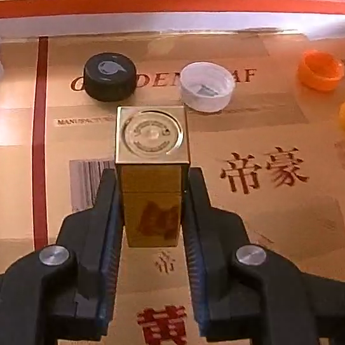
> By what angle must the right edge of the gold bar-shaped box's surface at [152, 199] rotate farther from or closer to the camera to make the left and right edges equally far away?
Turn it 4 degrees farther from the camera
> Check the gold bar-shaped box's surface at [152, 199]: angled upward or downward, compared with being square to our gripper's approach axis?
Down
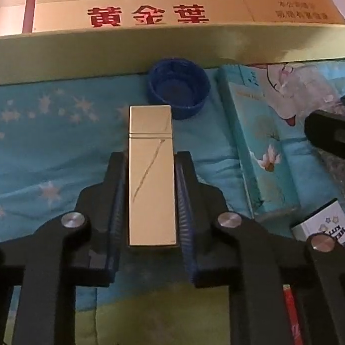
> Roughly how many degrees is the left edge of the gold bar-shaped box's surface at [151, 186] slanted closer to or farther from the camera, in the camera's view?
0 degrees
